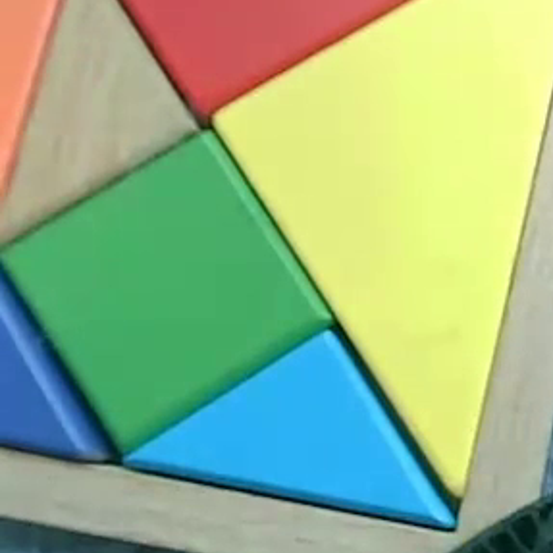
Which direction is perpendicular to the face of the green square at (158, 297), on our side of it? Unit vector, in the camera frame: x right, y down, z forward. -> [-0.32, -0.21, -0.93]
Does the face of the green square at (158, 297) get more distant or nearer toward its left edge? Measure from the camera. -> More distant
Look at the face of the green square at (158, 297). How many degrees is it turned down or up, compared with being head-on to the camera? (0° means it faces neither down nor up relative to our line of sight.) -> Up by 12 degrees
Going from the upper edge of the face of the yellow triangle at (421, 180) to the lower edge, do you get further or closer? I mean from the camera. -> Closer
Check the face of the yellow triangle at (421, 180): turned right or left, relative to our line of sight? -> Left
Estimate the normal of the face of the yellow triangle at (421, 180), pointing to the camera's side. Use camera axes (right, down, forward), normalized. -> [-0.30, -0.22, -0.93]
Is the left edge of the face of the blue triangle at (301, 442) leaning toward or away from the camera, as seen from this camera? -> Away from the camera
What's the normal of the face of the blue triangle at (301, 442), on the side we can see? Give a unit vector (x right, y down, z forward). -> [-0.32, -0.21, -0.92]
